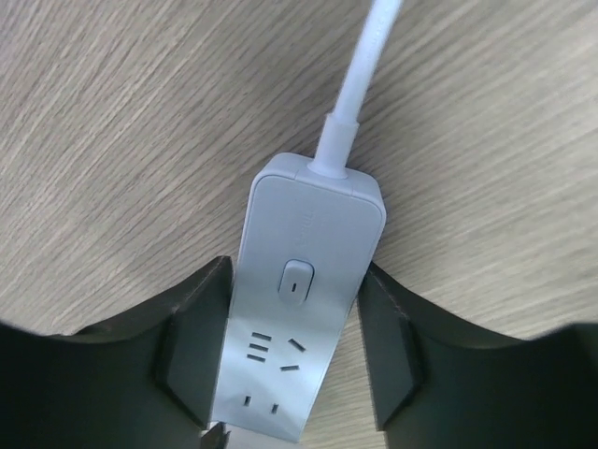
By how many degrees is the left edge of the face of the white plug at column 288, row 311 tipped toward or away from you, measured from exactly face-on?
Away from me by 11 deg
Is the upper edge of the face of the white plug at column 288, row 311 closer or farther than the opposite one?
Closer
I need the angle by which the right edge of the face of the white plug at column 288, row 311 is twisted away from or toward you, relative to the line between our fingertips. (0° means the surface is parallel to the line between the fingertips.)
Toward me by 7 deg
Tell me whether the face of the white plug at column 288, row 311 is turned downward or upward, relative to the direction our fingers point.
Upward
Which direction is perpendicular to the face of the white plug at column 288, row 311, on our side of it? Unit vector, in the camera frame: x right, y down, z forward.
(-0.13, 0.42, -0.90)
